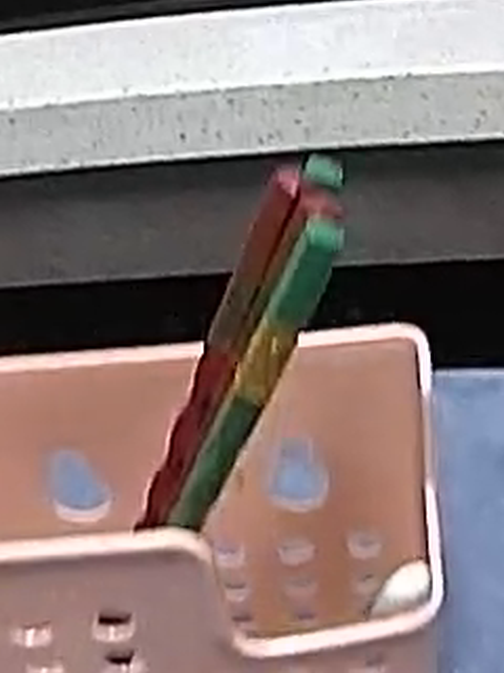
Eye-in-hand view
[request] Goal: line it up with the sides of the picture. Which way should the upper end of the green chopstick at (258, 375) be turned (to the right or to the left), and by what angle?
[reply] turn it to the left by 25 degrees
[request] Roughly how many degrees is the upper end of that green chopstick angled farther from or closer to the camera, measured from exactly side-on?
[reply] closer to the camera by 37 degrees
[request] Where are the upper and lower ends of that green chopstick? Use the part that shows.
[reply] (331, 219) and (183, 531)
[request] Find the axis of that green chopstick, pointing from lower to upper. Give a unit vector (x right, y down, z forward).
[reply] (0.34, -0.74, -0.57)
